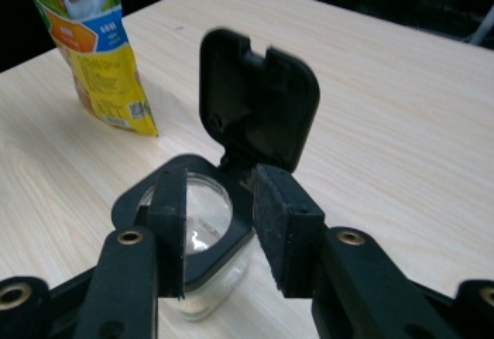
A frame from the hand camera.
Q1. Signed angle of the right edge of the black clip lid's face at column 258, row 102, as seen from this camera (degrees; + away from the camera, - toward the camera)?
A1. -41

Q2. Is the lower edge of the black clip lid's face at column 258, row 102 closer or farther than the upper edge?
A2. Farther.

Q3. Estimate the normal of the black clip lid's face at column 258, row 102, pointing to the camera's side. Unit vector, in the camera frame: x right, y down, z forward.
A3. (-0.64, 0.50, -0.58)

